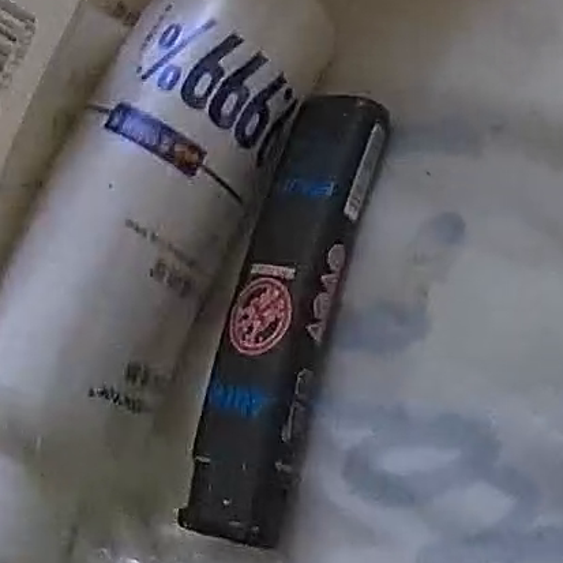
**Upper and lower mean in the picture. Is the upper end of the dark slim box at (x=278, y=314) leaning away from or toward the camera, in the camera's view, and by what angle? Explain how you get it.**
Ends: upper (x=350, y=91); lower (x=233, y=544)
Axis, lower to upper (right, down, forward): (0.27, -0.94, 0.22)
Result: 11° away from the camera

